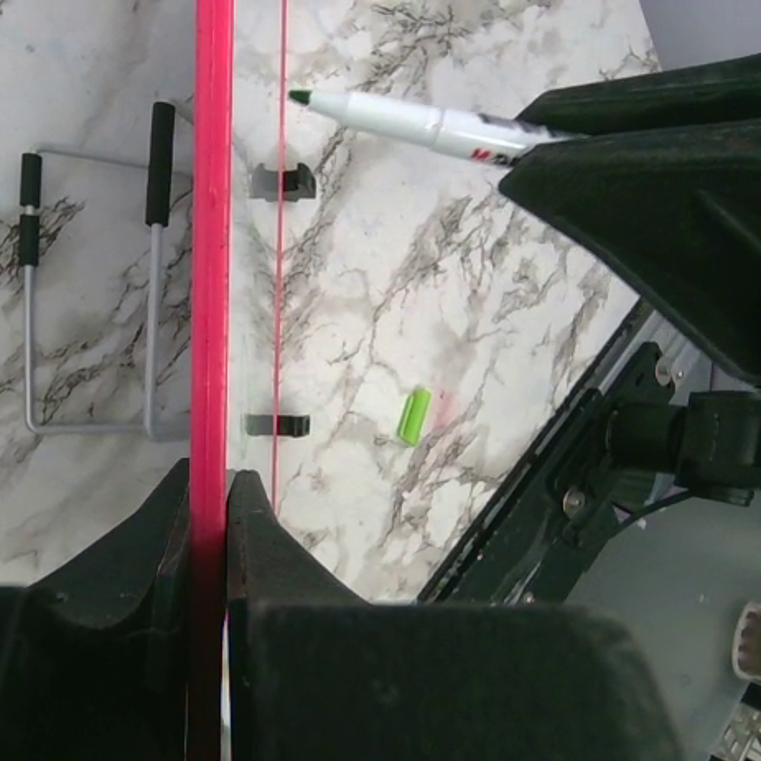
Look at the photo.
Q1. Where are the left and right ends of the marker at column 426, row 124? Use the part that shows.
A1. column 288, row 96 and column 574, row 155

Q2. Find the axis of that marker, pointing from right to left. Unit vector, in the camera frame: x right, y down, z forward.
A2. [-0.96, -0.25, -0.09]

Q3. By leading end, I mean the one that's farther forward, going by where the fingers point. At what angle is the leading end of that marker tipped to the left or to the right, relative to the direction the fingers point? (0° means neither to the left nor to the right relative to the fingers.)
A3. 75 degrees left.

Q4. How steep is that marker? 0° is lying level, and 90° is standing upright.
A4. 36 degrees.

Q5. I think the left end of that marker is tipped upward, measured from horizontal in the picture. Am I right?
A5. Yes.

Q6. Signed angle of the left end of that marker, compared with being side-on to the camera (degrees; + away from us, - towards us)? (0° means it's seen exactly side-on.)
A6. -4

